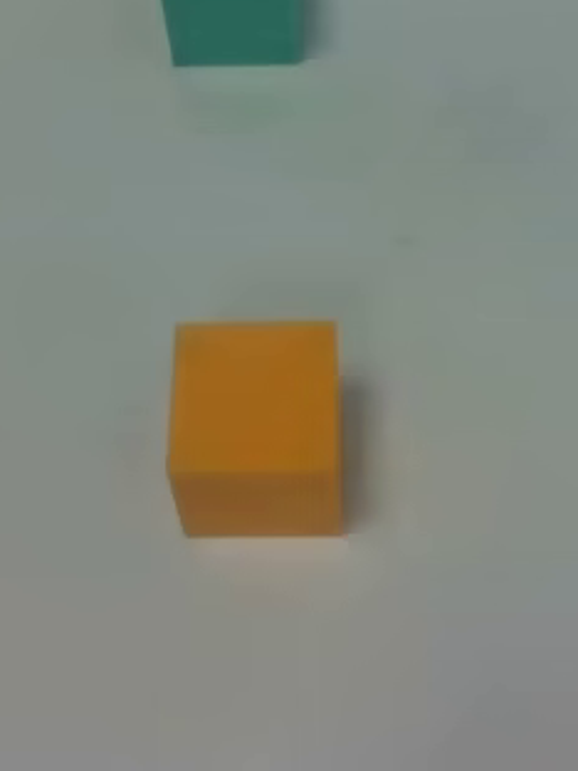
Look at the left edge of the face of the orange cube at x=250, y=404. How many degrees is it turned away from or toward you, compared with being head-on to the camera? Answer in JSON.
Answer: {"direction": "away", "degrees": 5}
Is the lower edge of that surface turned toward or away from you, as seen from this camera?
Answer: Toward.
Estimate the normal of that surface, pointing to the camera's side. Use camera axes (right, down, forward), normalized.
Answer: (-0.06, -0.47, -0.88)
